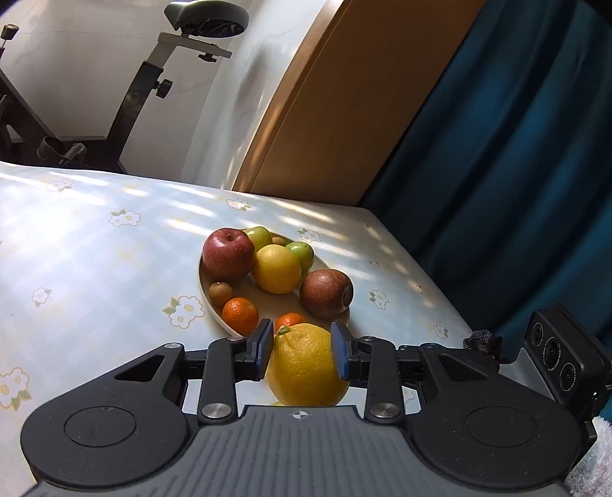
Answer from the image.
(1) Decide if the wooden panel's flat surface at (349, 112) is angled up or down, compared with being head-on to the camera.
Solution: Down
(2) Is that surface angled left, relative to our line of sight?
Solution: No
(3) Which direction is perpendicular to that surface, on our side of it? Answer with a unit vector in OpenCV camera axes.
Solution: [0.42, 0.70, -0.58]
